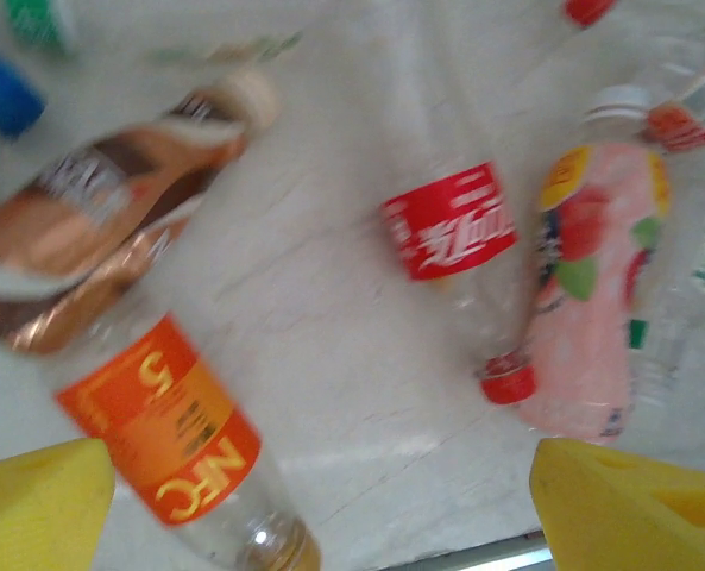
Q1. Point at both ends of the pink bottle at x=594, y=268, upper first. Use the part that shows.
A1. x=629, y=85 and x=560, y=435

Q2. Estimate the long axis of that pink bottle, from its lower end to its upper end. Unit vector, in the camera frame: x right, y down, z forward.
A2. [0.19, -0.98, 0.02]

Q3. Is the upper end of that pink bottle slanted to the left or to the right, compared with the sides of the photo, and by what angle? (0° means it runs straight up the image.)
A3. To the right by 11°.

